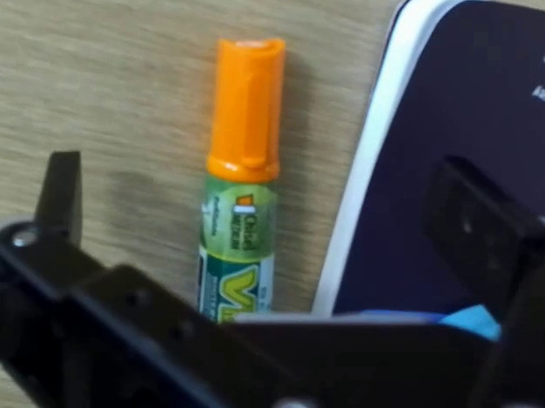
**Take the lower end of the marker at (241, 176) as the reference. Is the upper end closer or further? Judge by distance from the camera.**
Closer.

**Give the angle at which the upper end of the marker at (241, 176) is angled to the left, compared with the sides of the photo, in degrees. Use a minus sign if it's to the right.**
-4

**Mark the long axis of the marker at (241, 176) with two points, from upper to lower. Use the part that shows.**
(251, 37) and (231, 323)

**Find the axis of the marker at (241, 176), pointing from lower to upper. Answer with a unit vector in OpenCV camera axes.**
(0.09, -0.95, -0.31)

